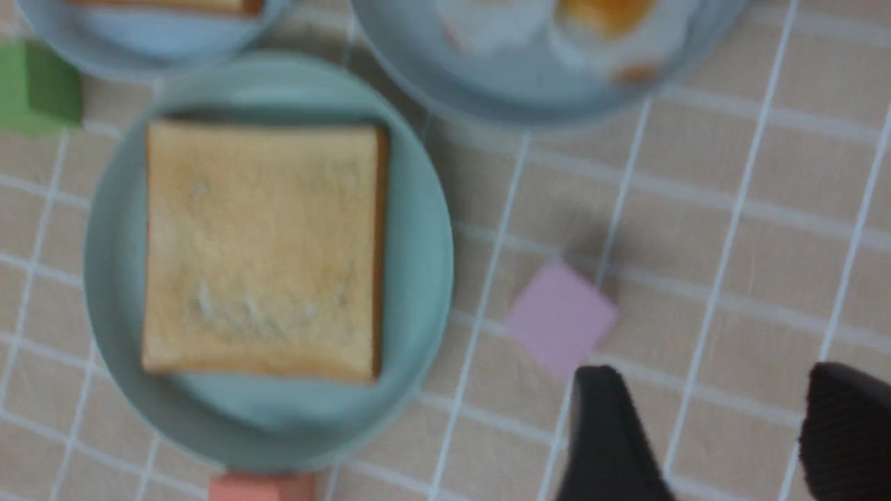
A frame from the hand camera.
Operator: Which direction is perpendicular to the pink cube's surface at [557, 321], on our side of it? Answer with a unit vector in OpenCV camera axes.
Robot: (-0.23, -0.04, -0.97)
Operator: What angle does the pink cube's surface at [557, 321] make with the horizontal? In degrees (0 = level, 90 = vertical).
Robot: 1°
